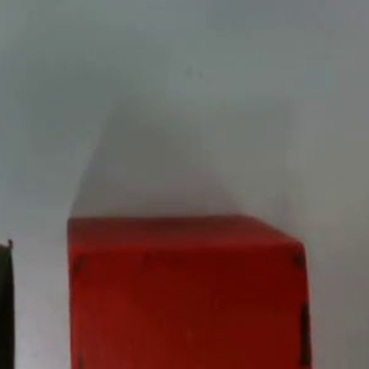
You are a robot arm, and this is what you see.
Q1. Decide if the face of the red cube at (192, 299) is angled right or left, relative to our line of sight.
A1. Right

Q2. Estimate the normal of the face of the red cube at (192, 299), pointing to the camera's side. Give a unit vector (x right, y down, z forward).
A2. [0.15, 0.00, -0.99]

